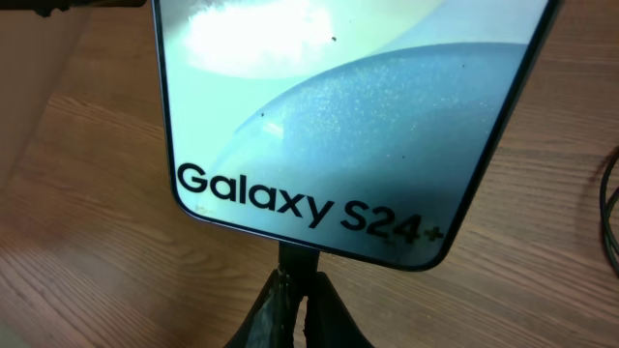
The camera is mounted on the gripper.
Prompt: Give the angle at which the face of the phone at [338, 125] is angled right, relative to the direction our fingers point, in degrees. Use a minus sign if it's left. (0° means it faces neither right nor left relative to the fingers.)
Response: -9

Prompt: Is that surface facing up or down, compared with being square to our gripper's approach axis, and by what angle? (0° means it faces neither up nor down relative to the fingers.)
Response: down by 2°

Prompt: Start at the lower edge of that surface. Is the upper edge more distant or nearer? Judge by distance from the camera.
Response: nearer

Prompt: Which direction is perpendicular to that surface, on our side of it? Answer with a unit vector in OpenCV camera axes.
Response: x=-0.16, y=0.44, z=-0.88

